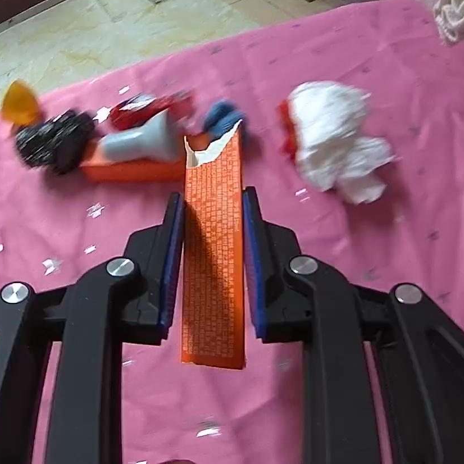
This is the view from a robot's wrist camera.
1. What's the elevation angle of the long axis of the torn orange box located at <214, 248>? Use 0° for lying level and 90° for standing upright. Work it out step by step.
Ends: upper <215, 125>; lower <213, 369>
Axis, lower to upper (right, down, forward): [-0.03, -0.89, 0.45]
Up: [-0.07, -0.40, -0.91]
Result: 3 degrees
